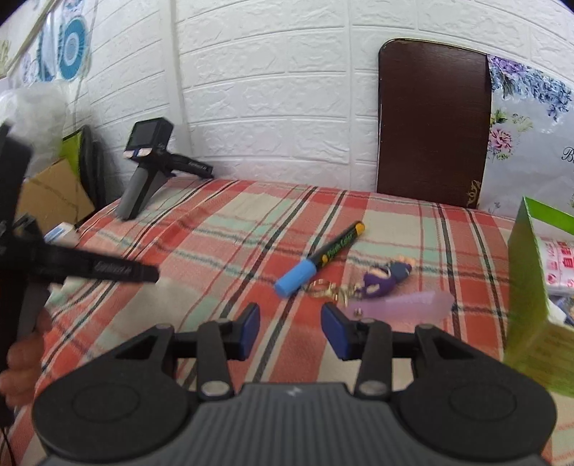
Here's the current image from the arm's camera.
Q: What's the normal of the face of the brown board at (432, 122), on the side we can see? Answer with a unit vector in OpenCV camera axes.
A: (-0.41, 0.48, -0.78)
